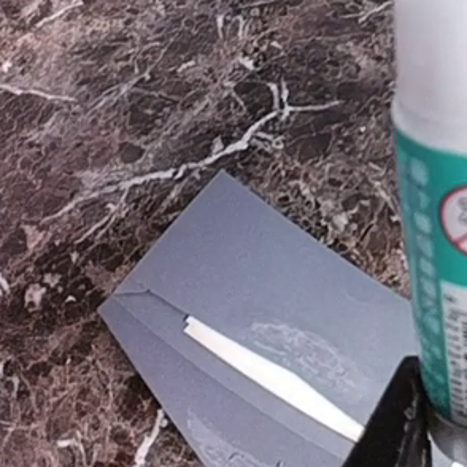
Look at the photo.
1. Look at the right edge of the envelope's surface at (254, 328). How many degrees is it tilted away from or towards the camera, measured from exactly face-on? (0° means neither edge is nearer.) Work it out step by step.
Normal (right, down, forward): x=0.09, y=-0.37, z=-0.93
Result: Away by 6°.
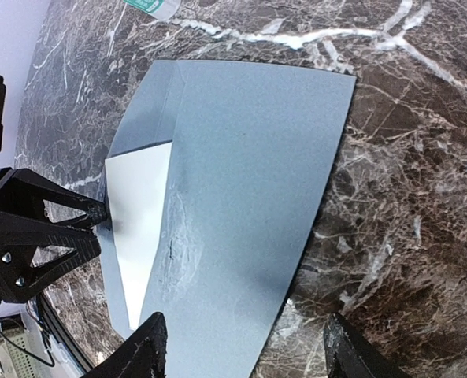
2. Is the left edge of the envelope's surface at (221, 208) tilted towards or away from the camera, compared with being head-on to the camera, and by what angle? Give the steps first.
Normal (right, down, forward): x=-0.56, y=-0.01, z=-0.83
Result: Away by 36°.
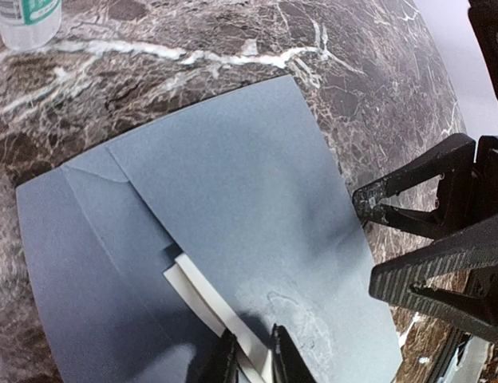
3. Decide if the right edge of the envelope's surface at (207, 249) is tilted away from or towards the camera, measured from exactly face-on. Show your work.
Normal (right, down, forward): x=0.54, y=-0.13, z=-0.83
Result: Away.
